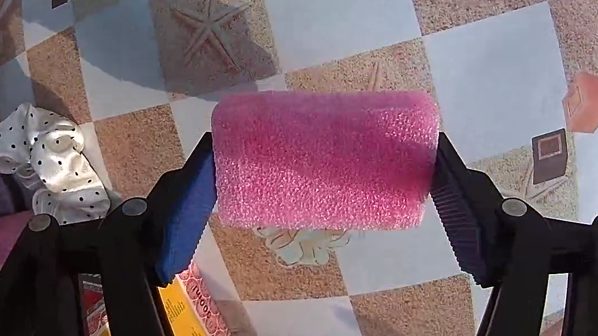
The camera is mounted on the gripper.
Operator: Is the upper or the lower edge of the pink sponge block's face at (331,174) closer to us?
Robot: Upper
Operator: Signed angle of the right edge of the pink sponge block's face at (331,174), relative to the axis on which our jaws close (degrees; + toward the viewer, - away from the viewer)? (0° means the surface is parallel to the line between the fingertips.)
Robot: 1
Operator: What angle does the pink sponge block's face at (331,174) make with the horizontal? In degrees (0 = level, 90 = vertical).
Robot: 8 degrees
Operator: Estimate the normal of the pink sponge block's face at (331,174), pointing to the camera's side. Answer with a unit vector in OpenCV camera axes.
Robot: (-0.09, 0.35, -0.93)
